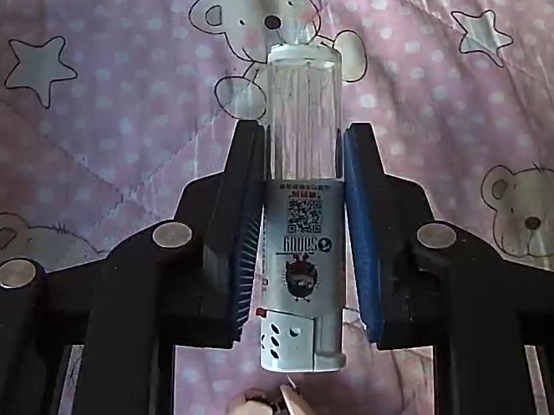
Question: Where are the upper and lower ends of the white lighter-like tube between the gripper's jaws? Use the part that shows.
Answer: (306, 45) and (299, 373)

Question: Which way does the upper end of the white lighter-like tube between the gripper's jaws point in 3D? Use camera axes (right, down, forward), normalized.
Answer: (0.04, -0.99, 0.12)

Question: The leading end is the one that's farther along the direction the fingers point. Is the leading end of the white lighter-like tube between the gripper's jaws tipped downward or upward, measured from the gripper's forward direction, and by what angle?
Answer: 45 degrees up

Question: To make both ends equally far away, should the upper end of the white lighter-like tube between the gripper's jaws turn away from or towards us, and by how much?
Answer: Turn it 7 degrees towards us

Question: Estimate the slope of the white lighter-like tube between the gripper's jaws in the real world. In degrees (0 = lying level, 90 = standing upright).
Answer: 1 degree

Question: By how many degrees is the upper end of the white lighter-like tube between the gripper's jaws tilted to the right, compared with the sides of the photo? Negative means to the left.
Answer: 1

